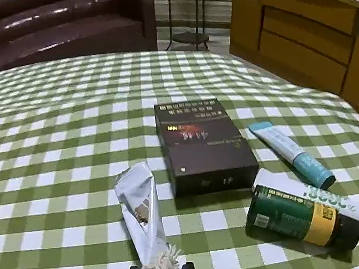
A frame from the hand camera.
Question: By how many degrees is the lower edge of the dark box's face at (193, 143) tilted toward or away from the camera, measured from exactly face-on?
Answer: 54 degrees toward the camera.

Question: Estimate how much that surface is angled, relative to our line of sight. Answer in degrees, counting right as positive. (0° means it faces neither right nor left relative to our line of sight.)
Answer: 3

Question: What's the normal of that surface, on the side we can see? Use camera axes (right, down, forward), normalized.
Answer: (0.00, -0.83, -0.56)

